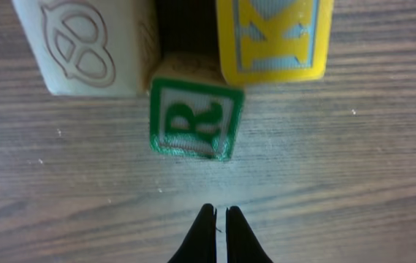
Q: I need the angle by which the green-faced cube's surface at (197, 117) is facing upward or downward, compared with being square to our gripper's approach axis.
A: 3 degrees down.
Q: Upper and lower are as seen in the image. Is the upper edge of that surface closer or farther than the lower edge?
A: Closer.
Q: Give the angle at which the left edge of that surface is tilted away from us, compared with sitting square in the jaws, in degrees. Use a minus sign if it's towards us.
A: -1
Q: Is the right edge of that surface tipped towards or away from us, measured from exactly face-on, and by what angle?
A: 6 degrees towards.
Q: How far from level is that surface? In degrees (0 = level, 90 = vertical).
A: 5 degrees.
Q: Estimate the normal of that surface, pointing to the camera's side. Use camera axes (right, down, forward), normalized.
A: x=-0.05, y=0.47, z=-0.88
